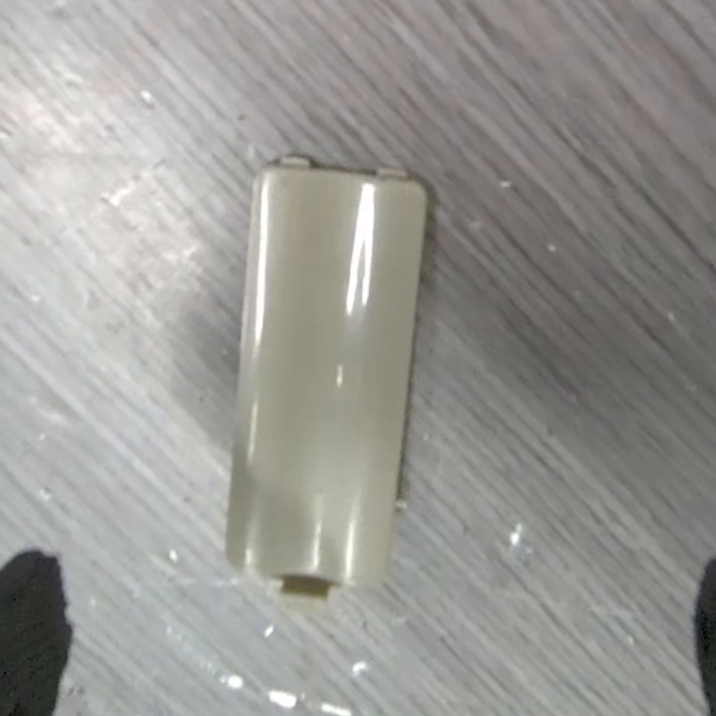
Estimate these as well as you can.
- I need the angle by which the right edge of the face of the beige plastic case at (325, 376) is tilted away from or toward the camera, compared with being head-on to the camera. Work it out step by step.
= Normal (right, down, forward): [-0.05, 0.38, -0.92]
Result: Toward by 5°.
